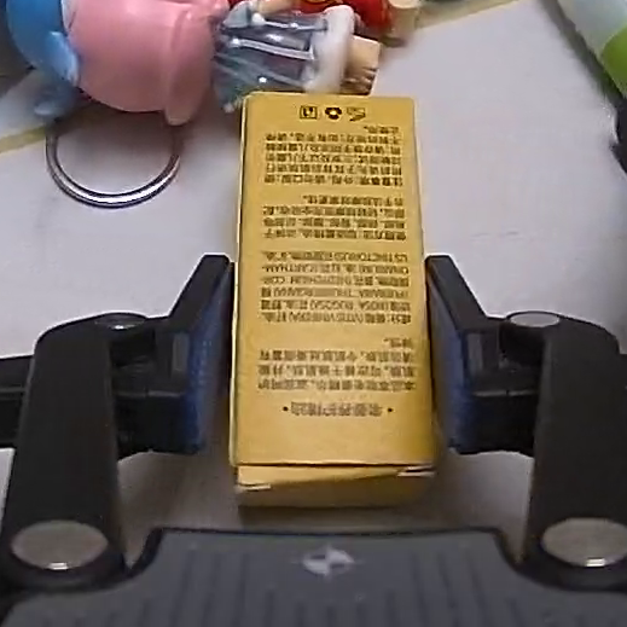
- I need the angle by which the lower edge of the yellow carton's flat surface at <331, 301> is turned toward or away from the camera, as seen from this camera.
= toward by 22 degrees
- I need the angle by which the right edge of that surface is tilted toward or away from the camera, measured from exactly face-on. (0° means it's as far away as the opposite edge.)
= away by 4 degrees
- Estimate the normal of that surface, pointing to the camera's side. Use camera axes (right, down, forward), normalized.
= x=0.04, y=-0.35, z=-0.93
